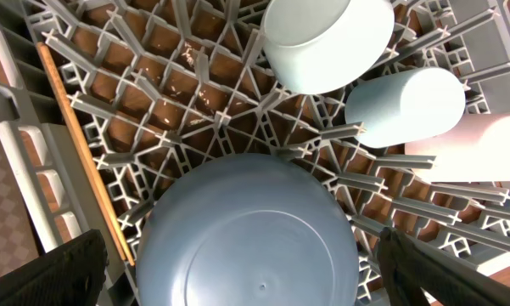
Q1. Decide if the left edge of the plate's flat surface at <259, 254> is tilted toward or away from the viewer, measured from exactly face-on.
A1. Toward the viewer

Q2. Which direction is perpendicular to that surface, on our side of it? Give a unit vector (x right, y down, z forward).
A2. x=0.20, y=-0.02, z=-0.98

